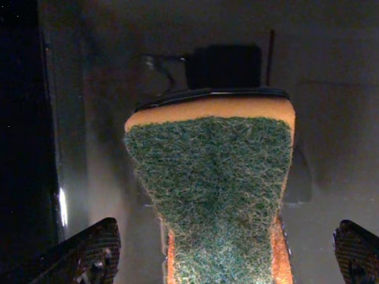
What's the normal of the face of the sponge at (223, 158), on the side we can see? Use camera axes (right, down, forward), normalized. (-0.19, 0.35, -0.92)
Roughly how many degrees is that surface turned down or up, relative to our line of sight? 24° down.
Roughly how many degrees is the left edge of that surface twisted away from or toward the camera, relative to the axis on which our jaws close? 3° away from the camera.
